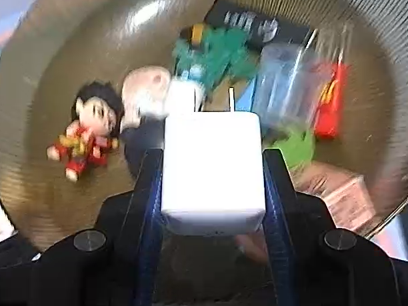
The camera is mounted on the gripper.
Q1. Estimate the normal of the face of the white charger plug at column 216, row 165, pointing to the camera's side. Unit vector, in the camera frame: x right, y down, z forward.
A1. (-0.07, -0.48, -0.88)

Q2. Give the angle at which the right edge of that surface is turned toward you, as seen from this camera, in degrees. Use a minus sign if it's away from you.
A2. 3

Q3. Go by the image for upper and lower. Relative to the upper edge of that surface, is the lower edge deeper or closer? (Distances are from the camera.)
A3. closer

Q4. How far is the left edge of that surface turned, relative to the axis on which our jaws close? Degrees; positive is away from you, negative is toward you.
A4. 4

